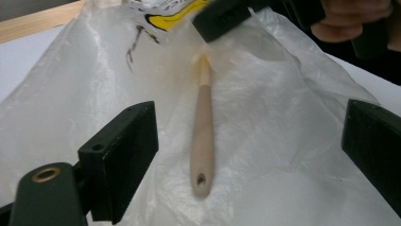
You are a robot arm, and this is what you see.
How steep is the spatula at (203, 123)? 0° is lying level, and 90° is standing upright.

3 degrees

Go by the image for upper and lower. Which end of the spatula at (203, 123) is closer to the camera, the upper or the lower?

Lower

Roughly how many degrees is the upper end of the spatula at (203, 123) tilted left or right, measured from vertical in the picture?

2 degrees right

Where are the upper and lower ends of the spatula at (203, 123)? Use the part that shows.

(205, 54) and (201, 196)

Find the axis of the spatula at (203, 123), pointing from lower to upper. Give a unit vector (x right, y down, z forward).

x=0.03, y=-0.75, z=0.67

